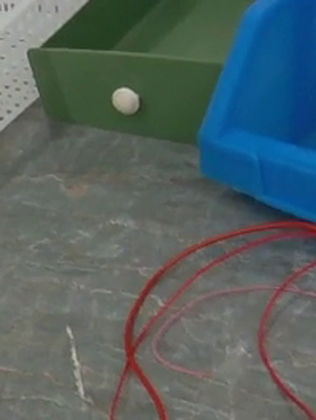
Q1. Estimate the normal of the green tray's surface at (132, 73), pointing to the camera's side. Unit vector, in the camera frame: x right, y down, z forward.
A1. [-0.54, 0.63, -0.56]

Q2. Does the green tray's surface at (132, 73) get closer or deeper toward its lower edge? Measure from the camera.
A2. Deeper

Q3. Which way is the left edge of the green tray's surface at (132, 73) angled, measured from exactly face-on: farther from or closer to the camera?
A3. Farther from the camera

